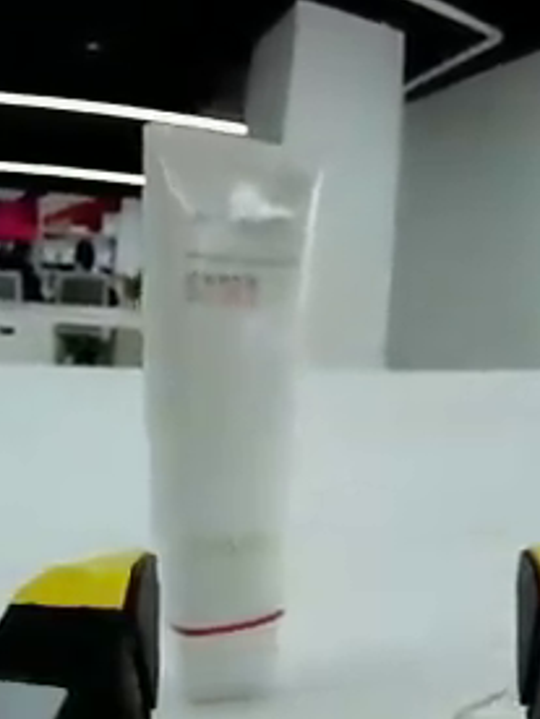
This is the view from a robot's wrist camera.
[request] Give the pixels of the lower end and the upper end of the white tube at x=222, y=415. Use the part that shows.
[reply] x=227, y=699 and x=236, y=128
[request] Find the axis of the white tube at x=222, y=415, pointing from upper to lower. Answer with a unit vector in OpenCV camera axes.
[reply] (-0.04, 1.00, 0.09)
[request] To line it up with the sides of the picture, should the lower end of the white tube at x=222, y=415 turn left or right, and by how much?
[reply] turn it 1 deg right
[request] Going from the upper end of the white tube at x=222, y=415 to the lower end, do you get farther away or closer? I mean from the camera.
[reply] farther away
